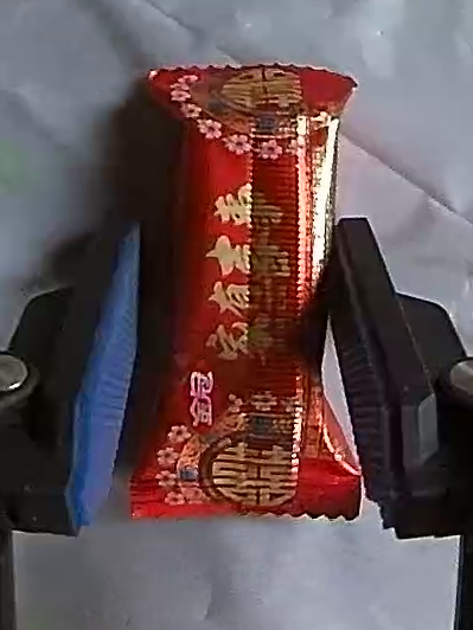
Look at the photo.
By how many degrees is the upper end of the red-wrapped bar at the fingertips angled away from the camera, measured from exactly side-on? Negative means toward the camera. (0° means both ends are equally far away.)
0

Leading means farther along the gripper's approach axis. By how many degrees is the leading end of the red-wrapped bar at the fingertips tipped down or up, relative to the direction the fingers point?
up by 55°

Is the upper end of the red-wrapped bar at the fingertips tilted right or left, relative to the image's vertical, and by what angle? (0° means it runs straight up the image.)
right by 3°

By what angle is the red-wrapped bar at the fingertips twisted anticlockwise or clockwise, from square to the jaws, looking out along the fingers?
clockwise by 4°

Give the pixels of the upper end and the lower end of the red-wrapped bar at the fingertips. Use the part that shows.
(265, 65) and (239, 523)

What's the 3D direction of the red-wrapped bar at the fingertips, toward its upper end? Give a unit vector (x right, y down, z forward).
x=0.06, y=-1.00, z=-0.02

